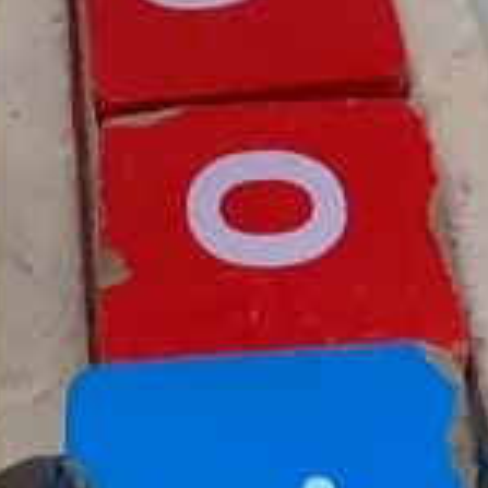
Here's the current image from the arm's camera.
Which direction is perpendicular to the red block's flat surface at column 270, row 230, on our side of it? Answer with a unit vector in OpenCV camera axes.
[-0.01, -0.60, -0.80]
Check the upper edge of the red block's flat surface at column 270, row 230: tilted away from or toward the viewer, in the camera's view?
away
